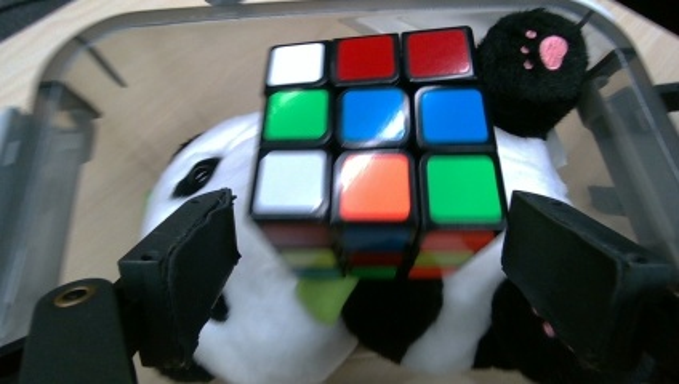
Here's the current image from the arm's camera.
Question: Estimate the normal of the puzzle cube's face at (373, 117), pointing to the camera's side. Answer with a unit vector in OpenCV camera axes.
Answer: x=-0.08, y=-0.37, z=-0.93

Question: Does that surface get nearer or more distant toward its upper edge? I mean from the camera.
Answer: More distant

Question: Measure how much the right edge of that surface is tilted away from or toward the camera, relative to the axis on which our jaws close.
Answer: Toward the camera by 4 deg

